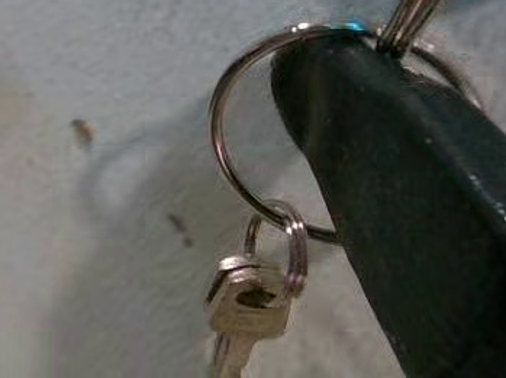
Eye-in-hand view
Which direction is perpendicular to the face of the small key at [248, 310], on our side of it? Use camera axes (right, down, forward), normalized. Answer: (0.04, 0.67, -0.74)
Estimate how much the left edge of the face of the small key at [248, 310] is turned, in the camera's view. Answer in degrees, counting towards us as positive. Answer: 1
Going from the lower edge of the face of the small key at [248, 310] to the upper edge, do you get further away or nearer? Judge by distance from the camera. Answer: nearer
